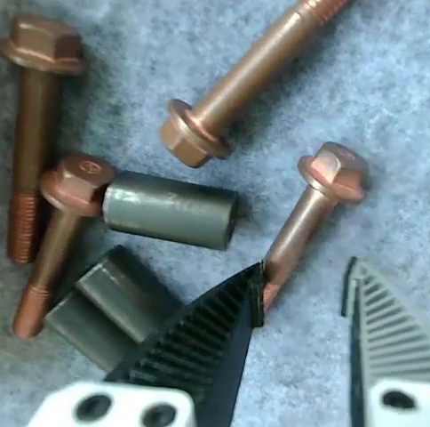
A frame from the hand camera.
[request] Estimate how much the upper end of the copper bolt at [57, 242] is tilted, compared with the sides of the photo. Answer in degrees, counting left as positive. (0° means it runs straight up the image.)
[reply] -21
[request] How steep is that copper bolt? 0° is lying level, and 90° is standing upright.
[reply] 9°
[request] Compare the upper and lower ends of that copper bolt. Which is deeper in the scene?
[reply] Lower
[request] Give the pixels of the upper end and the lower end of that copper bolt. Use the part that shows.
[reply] [91, 155] and [21, 337]
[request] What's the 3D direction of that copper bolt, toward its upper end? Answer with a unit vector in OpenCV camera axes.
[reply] (0.44, -0.69, -0.57)
